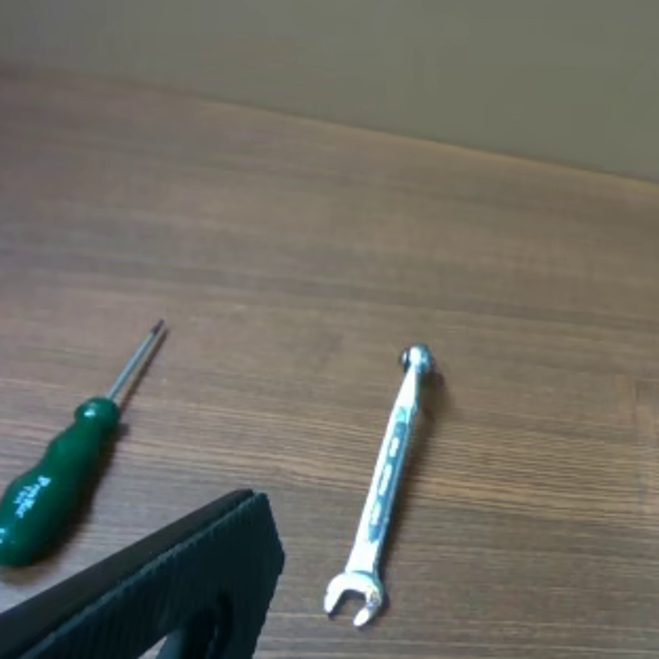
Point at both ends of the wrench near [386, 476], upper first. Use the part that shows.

[422, 344] and [346, 624]

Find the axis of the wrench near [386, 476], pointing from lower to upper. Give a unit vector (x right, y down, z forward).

x=0.27, y=-0.67, z=0.69

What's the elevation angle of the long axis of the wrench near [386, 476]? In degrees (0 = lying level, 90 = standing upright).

5 degrees

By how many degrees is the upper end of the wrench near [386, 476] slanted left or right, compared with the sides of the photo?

15 degrees right

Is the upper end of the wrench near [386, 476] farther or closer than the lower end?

farther

